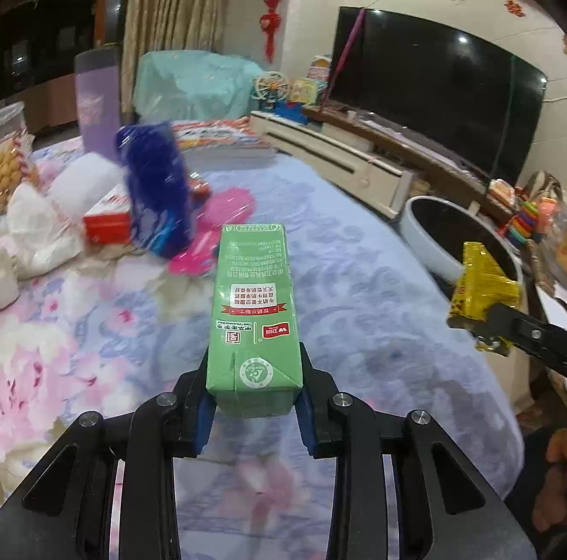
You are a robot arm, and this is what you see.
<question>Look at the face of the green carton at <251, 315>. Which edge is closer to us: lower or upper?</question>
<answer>Lower.</answer>
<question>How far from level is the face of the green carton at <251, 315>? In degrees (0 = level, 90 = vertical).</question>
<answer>8°.</answer>
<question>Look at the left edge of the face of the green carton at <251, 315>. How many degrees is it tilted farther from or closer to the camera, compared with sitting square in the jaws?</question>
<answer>Farther by 2°.</answer>
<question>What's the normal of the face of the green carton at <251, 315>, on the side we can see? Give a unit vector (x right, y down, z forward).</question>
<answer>[0.06, -0.64, -0.77]</answer>
